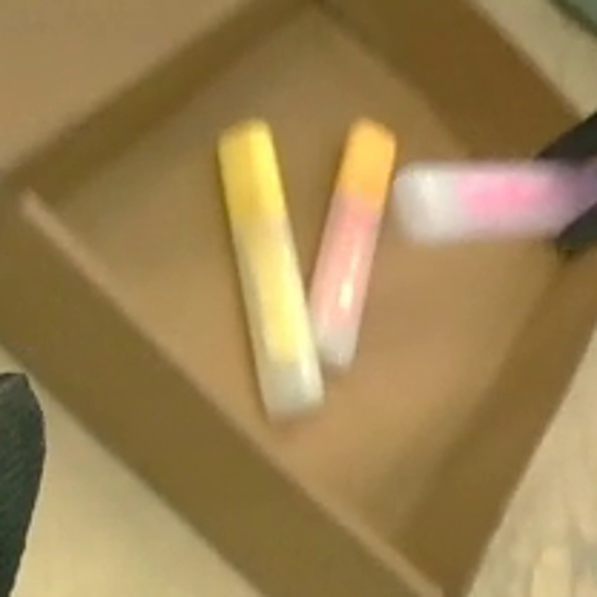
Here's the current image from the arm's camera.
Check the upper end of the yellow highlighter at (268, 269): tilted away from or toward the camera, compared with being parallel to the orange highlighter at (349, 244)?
toward the camera
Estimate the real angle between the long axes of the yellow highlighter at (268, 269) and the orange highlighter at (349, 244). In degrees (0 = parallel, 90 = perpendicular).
24 deg
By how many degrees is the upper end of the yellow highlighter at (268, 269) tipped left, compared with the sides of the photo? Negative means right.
11
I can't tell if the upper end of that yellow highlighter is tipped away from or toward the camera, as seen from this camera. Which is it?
away from the camera
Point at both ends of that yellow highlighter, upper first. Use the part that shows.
(241, 123) and (296, 417)
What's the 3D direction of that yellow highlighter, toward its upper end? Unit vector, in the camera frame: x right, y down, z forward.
(-0.18, -0.91, 0.37)
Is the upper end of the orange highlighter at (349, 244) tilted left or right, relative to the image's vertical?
right
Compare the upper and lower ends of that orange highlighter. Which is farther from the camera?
the upper end
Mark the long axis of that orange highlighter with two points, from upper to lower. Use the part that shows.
(375, 122) and (323, 367)
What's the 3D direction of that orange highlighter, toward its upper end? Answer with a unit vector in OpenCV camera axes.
(0.19, -0.82, 0.55)
